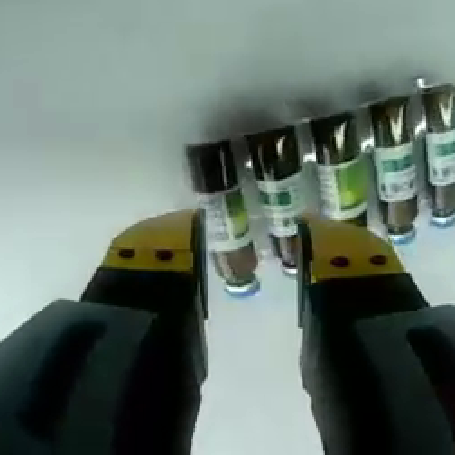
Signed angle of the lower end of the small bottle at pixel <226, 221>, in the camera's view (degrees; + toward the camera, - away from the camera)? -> -32
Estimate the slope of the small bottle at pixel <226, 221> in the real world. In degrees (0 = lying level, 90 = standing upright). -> 2 degrees.
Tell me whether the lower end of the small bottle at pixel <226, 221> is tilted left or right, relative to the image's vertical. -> Right.
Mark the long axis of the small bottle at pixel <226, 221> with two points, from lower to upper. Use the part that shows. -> <244, 296> and <210, 144>
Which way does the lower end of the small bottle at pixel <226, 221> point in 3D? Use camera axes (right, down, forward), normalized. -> x=0.17, y=0.84, z=0.52
